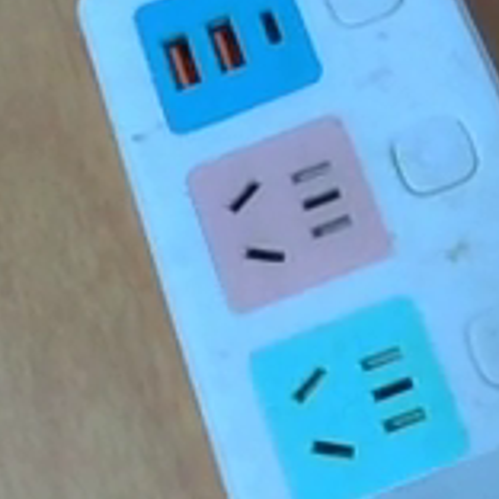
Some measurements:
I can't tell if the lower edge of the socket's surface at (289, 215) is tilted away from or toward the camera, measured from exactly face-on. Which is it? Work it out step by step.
Normal (right, down, forward): (-0.24, -0.36, -0.90)
Result: Toward the camera
